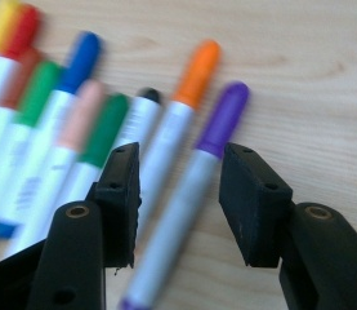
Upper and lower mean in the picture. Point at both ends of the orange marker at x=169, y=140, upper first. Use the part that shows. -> x=210, y=39 and x=130, y=236
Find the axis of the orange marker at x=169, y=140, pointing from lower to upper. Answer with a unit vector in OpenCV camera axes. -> (0.36, -0.91, 0.20)
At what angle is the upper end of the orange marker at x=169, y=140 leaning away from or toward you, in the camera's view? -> away by 16 degrees
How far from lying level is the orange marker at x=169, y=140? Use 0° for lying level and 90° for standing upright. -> 4 degrees
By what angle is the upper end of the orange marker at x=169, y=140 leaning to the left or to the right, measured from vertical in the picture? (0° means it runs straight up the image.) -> right by 22 degrees
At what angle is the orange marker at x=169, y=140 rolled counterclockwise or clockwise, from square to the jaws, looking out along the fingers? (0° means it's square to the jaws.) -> CW by 25 degrees
